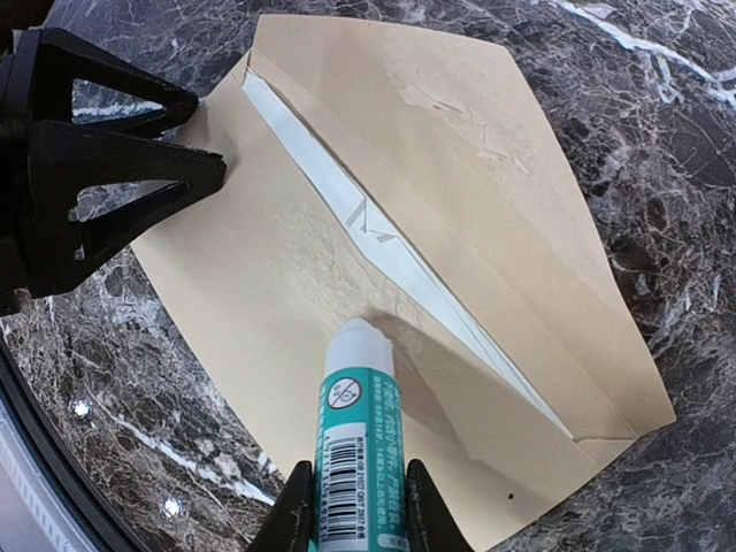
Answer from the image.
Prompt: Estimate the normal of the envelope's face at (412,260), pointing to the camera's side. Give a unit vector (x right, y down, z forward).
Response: (-0.29, -0.08, -0.95)

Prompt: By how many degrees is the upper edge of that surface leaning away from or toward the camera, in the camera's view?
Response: away by 7 deg

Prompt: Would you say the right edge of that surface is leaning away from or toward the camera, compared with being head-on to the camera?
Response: toward

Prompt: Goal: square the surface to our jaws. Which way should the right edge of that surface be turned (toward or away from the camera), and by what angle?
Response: turn it away from the camera by 18 deg

